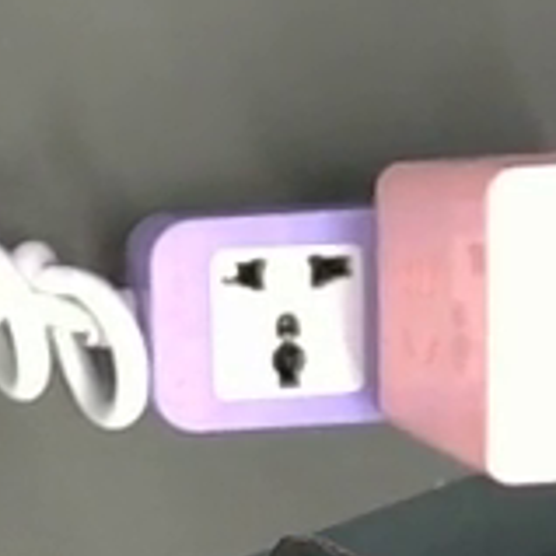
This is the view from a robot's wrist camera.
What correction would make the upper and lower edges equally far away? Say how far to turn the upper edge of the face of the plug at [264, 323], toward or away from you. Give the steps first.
Normal (right, down, forward): [0.25, 0.03, -0.97]
Result: Turn it away from me by 4 degrees.
